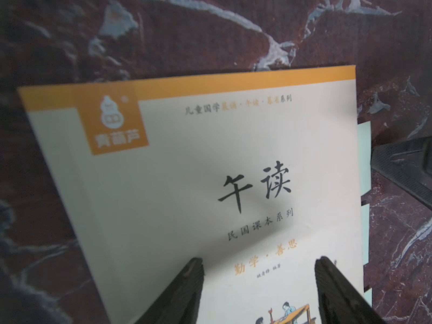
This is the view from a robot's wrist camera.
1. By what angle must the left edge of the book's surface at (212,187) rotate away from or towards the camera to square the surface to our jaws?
turn it 23 degrees away from the camera
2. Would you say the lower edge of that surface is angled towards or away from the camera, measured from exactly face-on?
away
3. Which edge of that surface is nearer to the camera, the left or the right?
left
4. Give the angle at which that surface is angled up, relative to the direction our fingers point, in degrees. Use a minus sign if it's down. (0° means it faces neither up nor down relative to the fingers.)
18
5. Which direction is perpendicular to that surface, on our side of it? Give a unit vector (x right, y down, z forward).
(0.17, 0.14, -0.97)
